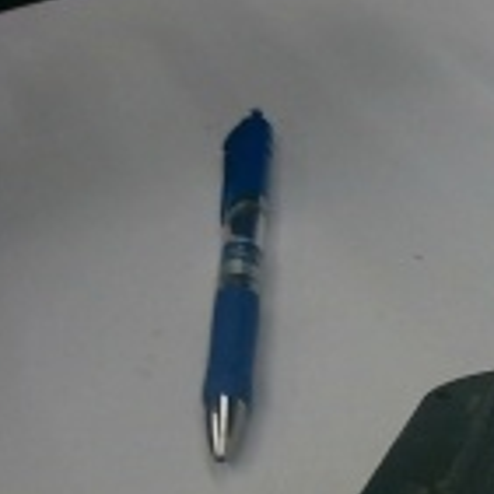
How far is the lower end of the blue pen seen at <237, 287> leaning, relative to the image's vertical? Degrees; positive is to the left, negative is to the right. 5
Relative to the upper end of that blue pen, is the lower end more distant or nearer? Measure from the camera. Nearer
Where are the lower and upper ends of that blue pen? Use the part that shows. <223, 460> and <252, 109>
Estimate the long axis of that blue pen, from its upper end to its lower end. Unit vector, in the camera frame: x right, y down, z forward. x=-0.07, y=0.65, z=-0.75
